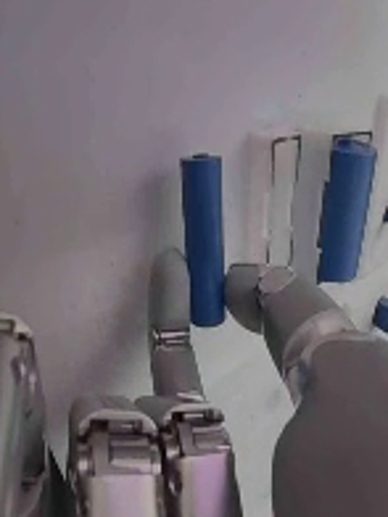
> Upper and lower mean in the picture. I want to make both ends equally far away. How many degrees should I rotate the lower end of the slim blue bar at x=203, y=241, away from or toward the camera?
turn it 19 deg toward the camera
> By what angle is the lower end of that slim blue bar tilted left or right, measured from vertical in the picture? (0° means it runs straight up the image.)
3 deg right
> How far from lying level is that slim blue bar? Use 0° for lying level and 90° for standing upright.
4 deg
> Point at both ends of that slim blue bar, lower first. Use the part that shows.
x=208, y=326 and x=199, y=154
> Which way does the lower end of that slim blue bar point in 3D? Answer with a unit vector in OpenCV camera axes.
[0.07, 0.93, 0.35]
